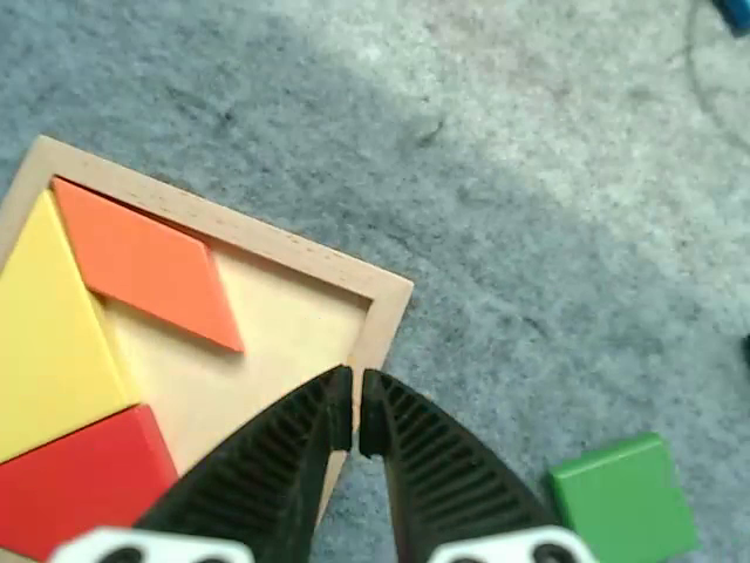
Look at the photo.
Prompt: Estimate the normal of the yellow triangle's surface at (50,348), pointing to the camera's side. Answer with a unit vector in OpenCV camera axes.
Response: [0.02, -0.09, -1.00]

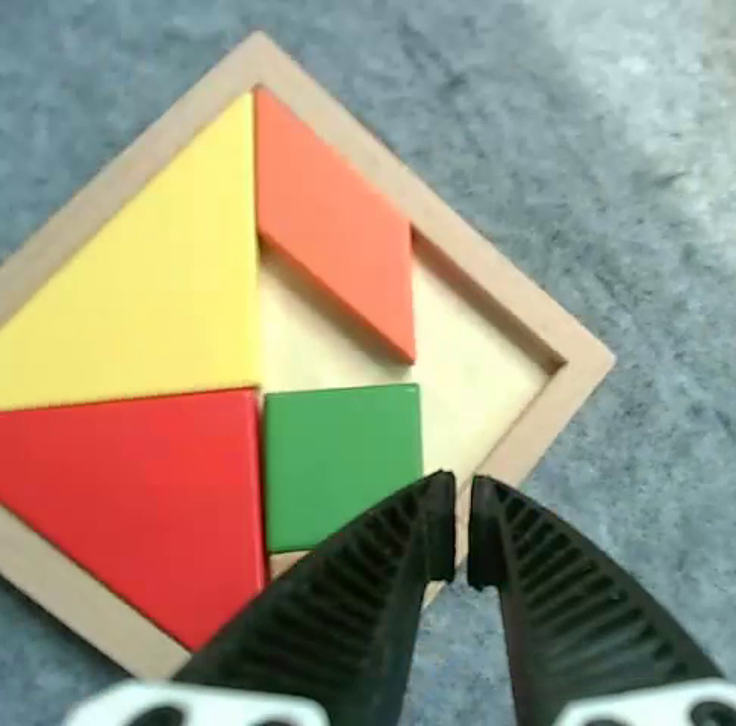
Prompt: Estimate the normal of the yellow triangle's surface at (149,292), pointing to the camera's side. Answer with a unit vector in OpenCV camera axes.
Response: [0.00, -0.10, -0.99]

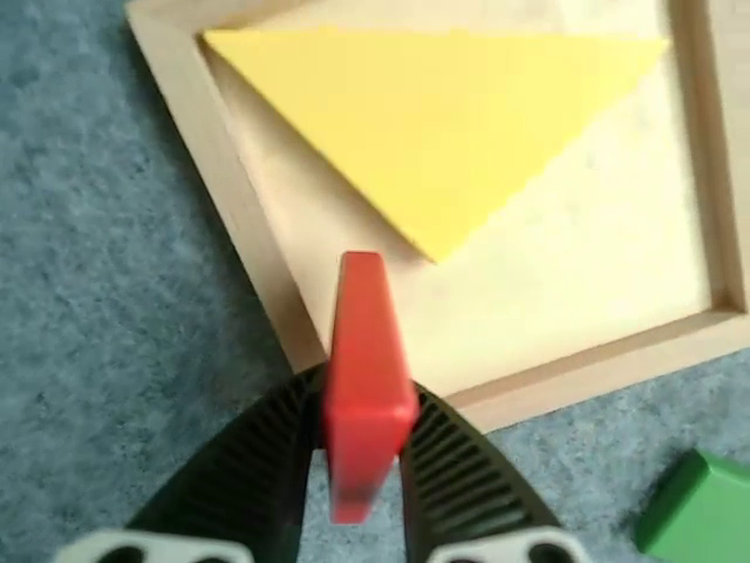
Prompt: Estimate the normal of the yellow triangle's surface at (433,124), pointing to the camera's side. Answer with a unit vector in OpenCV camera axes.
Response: [0.04, 0.31, -0.95]

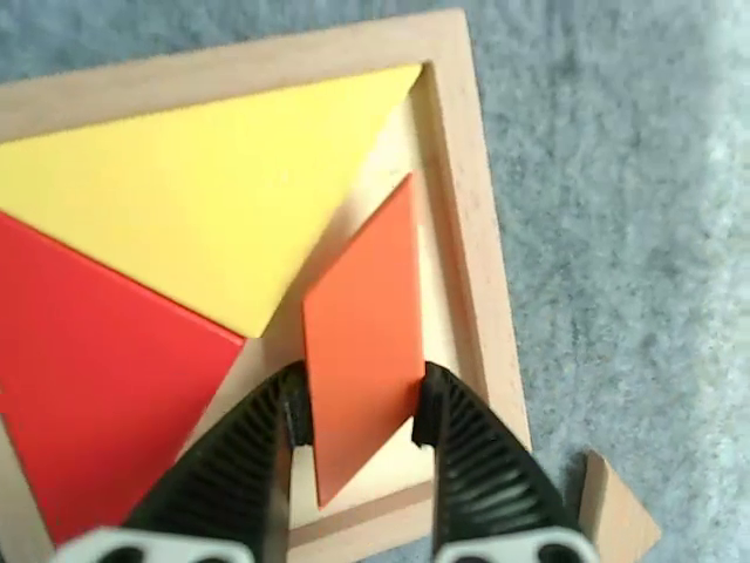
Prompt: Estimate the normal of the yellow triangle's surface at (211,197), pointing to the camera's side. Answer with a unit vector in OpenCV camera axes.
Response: [0.23, 0.20, -0.95]

